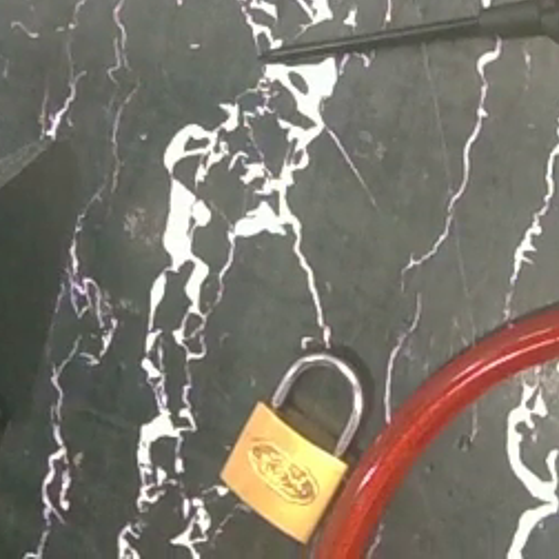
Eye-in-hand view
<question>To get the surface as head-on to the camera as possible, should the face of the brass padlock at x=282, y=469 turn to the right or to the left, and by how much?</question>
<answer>Turn it right by 23 deg.</answer>
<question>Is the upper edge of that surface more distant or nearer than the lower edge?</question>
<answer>Nearer.</answer>
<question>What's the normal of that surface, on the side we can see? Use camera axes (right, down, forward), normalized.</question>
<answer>(-0.38, 0.16, -0.91)</answer>
